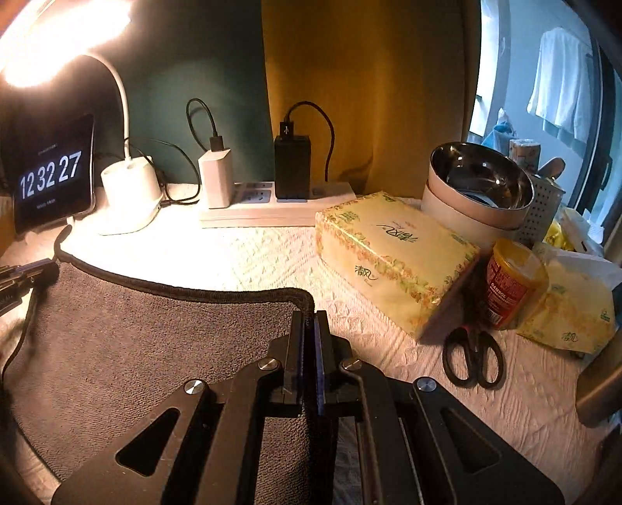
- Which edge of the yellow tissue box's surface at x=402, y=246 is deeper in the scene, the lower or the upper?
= upper
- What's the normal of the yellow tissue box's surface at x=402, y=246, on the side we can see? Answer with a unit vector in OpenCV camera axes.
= (0.00, -0.75, -0.66)
